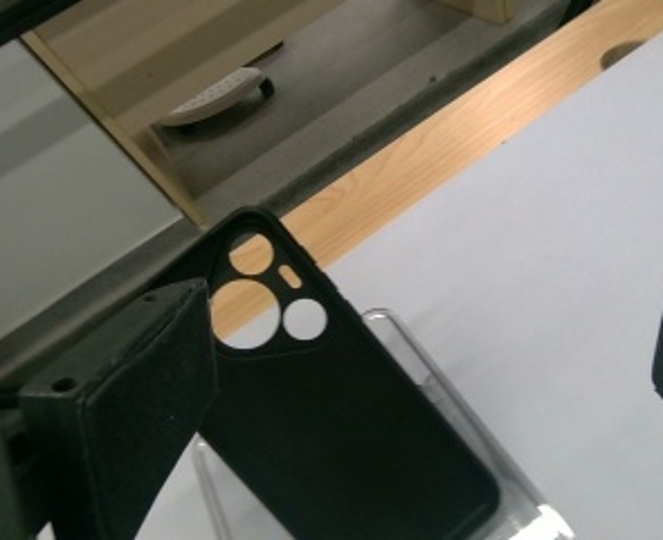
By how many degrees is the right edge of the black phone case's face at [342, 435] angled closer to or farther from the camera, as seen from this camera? 0 degrees
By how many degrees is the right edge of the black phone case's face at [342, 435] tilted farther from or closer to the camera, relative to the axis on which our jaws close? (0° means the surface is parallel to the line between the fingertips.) 5 degrees farther from the camera
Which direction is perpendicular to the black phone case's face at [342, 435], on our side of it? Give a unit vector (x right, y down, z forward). x=-0.02, y=0.01, z=-1.00
